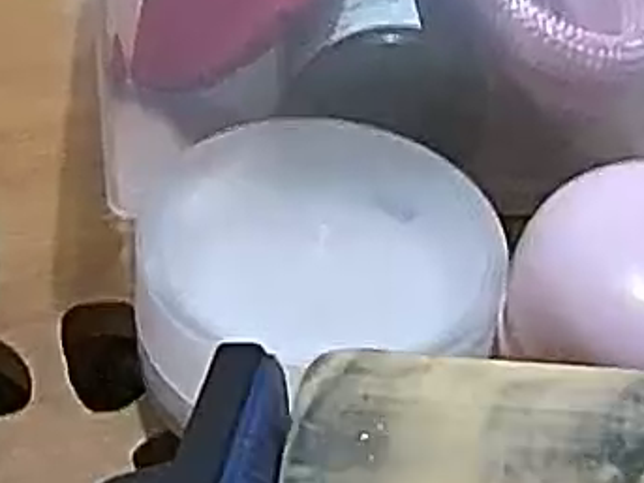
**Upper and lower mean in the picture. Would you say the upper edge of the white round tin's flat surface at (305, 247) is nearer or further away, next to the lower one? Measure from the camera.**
further away

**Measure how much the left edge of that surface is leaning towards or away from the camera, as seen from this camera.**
8° towards

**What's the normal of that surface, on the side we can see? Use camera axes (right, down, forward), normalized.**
(0.10, -0.72, -0.69)

